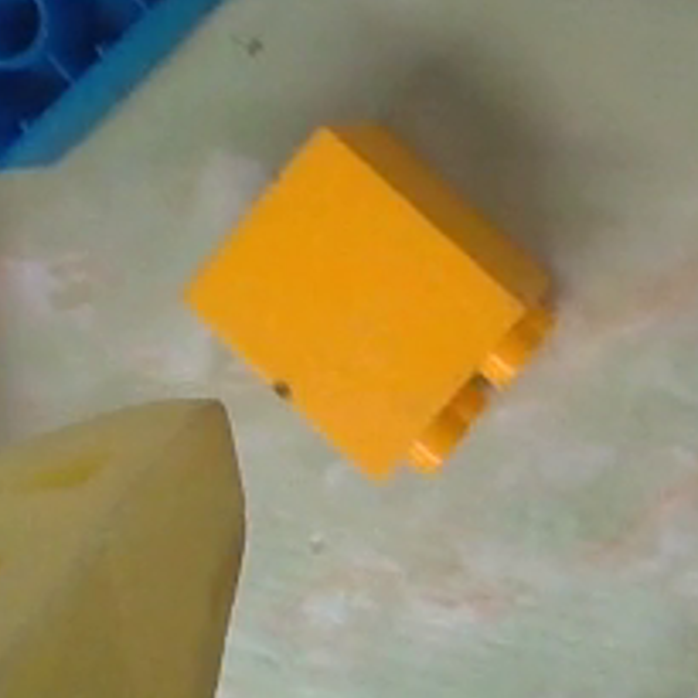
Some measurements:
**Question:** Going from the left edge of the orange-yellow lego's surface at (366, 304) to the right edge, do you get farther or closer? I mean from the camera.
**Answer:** Closer

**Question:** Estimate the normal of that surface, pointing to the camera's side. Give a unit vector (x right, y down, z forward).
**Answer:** [-0.28, 0.16, -0.95]

